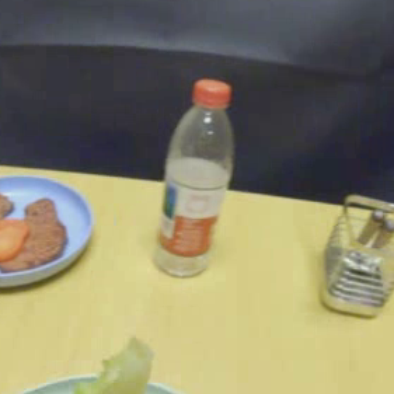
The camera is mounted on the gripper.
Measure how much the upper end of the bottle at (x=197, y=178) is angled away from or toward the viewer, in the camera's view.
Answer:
Toward the viewer by 24°
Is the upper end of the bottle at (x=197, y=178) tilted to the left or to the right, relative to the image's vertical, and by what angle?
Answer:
To the right by 10°
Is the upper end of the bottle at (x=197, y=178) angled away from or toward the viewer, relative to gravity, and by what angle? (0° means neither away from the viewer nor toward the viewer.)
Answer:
Away from the viewer by 5°
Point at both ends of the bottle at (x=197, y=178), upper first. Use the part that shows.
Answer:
(x=213, y=79) and (x=178, y=276)
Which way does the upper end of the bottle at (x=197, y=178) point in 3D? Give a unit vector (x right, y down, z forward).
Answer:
[0.15, -0.89, -0.43]
